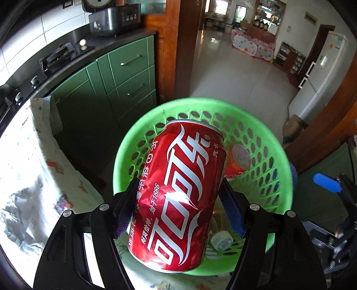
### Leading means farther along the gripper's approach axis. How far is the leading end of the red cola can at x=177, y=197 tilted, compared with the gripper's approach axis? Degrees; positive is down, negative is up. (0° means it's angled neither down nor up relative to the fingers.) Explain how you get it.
Ends: upper x=194, y=120; lower x=157, y=270
Axis, lower to upper (right, down, forward): [0.23, -0.92, 0.32]
Fingers: [0.00, -0.27, 0.96]
Result: -55

